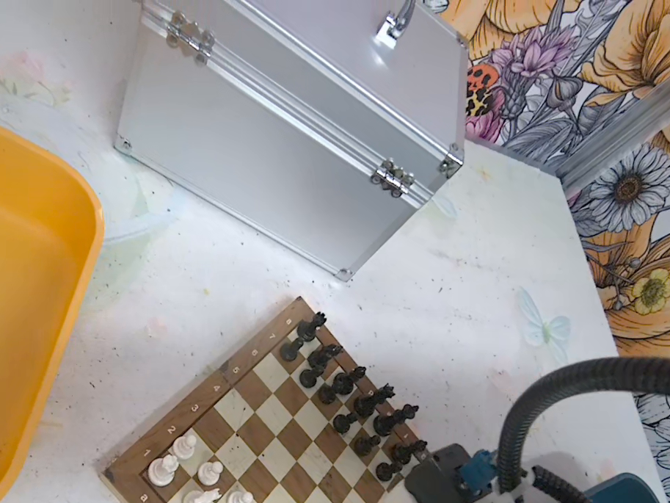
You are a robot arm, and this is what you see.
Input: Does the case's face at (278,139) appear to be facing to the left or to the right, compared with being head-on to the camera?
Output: Left.
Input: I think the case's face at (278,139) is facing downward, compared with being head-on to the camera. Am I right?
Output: Yes.
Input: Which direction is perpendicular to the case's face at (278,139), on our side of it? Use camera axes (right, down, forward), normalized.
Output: (-0.13, 0.70, -0.71)
